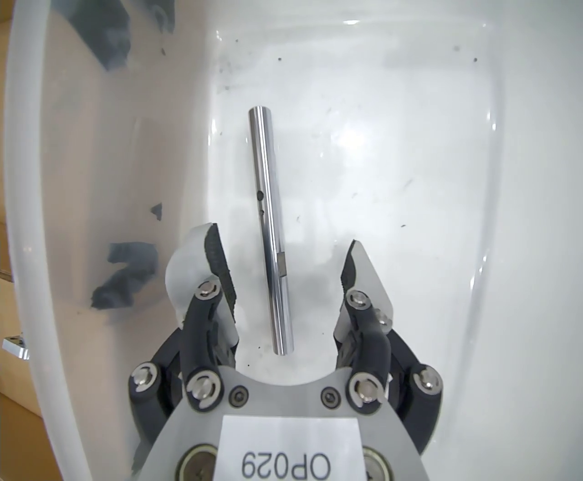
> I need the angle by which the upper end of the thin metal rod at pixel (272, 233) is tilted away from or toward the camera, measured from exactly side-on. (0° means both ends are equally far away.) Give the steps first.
Ends: upper (259, 106); lower (285, 355)
Axis, lower to upper (right, down, forward): [-0.10, -0.99, -0.09]
Result: 4 deg toward the camera
